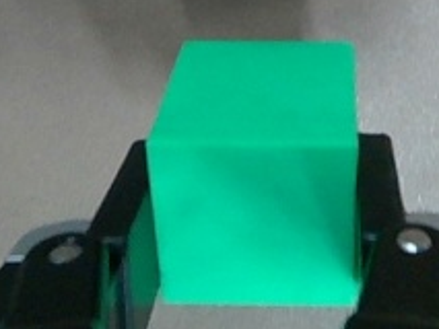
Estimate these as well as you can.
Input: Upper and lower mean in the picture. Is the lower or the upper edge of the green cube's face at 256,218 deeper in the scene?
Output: Lower.
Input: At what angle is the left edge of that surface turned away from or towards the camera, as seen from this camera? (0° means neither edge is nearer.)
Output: Away by 6 deg.
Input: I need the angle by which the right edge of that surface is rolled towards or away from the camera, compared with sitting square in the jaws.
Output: Towards by 2 deg.
